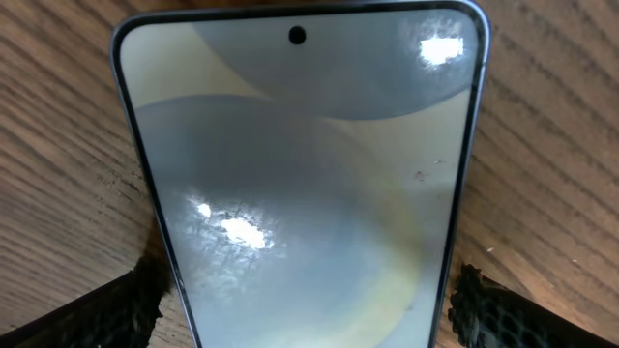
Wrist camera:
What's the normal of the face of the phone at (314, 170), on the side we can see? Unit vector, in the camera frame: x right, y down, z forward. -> [0.00, 0.42, -0.91]
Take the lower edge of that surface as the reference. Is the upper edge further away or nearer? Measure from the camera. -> Nearer.
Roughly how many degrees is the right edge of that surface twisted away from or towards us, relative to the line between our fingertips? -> 0°.
